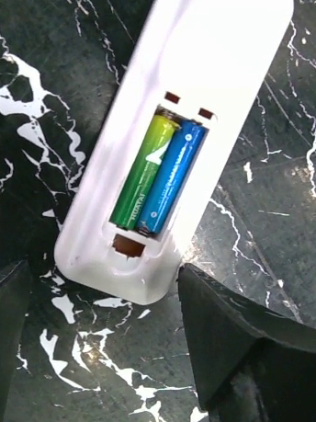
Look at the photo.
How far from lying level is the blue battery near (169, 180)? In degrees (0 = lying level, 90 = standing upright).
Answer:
0 degrees.
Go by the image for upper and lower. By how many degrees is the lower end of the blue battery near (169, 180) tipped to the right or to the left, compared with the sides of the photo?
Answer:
To the left by 24 degrees.
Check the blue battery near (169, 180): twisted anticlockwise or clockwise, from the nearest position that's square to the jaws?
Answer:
Clockwise.
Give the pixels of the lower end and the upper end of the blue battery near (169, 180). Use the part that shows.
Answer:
(145, 234) and (194, 122)
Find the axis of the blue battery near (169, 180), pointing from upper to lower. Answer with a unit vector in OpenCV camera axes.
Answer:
[-0.40, 0.92, 0.04]
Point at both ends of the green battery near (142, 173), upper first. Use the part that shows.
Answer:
(165, 116) and (120, 227)
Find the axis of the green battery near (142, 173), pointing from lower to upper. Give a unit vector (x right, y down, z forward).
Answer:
[0.38, -0.92, -0.05]
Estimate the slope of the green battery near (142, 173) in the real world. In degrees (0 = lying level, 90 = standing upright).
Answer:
1 degree.
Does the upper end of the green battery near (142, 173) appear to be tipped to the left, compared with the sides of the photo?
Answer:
Nope.
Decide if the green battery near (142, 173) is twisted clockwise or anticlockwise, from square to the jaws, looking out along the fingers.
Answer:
Clockwise.
